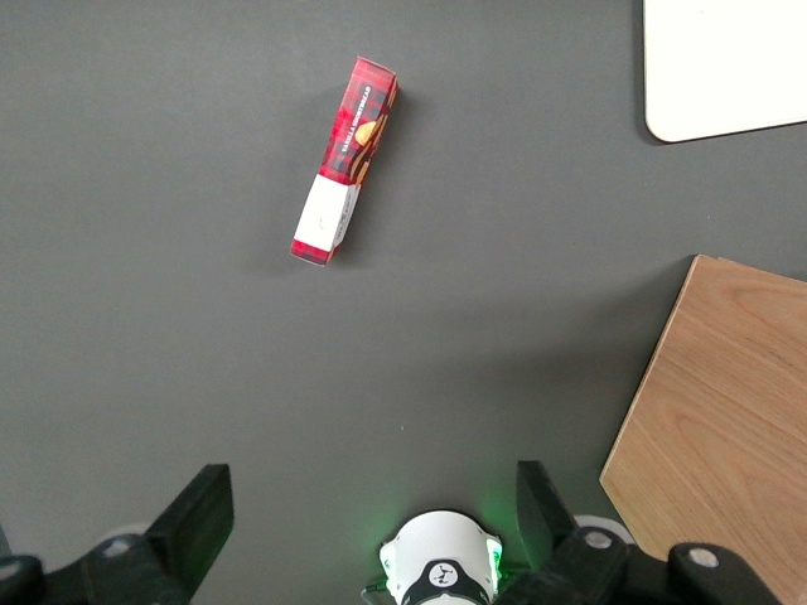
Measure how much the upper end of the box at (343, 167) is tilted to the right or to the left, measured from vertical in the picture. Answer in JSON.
{"direction": "right", "degrees": 20}
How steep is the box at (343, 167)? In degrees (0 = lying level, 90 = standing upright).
0 degrees
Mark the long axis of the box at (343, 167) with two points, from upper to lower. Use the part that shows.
(380, 66) and (310, 261)
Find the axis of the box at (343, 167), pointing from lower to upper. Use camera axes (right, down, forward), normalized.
[0.38, -0.89, -0.26]
